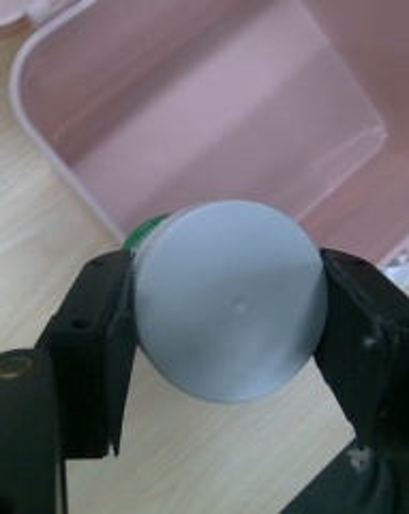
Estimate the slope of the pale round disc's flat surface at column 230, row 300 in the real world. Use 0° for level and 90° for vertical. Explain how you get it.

Normal (right, down, forward): (0.15, 0.00, -0.99)
Up: (0.26, 0.03, -0.96)
Result: 7 deg

